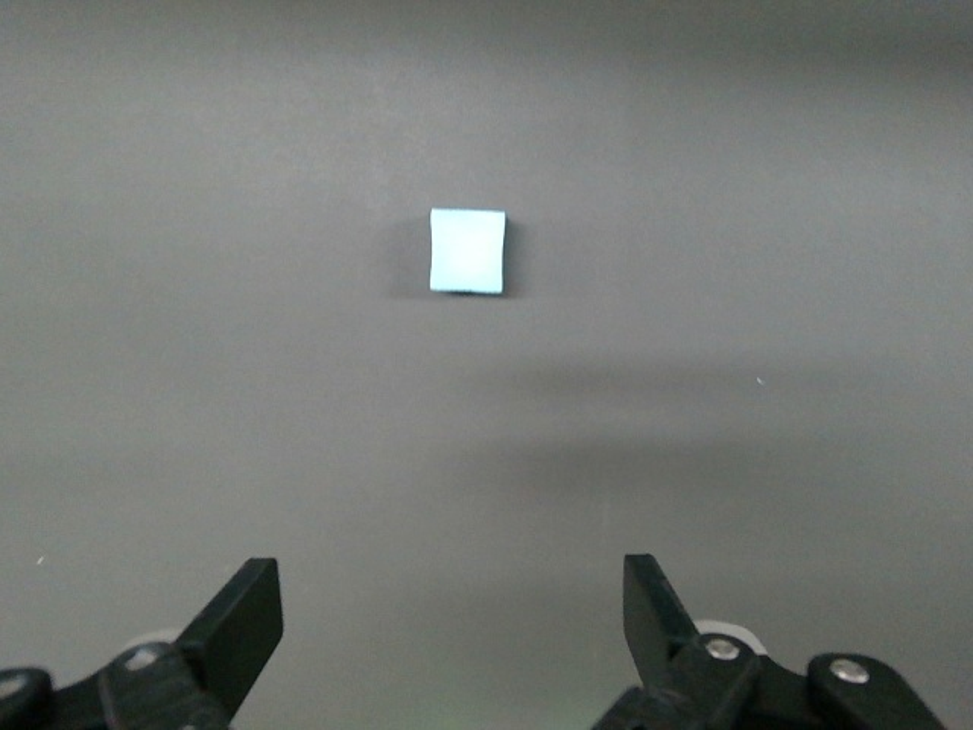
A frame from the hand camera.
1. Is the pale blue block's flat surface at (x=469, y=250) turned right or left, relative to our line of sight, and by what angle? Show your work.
Normal (right, down, forward): x=-0.03, y=0.21, z=-0.98
Result: 3° left.
